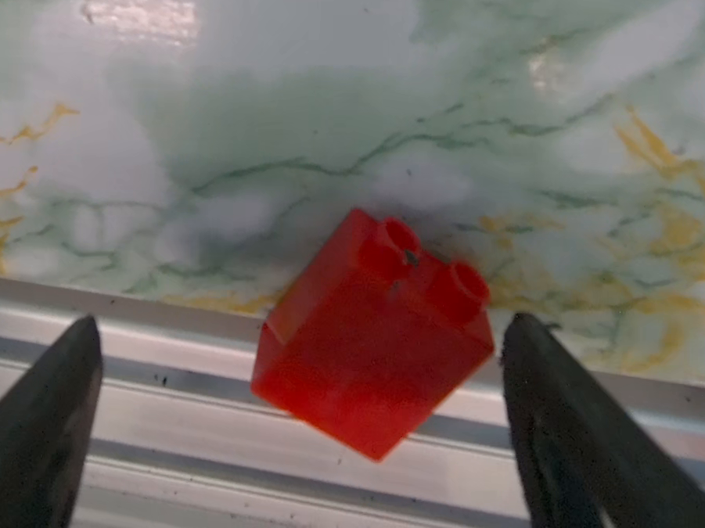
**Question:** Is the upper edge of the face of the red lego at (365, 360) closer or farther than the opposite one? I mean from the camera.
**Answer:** Closer.

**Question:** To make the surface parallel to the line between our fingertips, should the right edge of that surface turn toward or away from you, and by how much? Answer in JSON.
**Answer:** {"turn": "away", "degrees": 7}

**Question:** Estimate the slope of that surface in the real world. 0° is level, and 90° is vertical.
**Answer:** 2 deg.

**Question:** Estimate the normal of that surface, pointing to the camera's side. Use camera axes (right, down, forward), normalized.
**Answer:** x=-0.03, y=0.65, z=-0.76

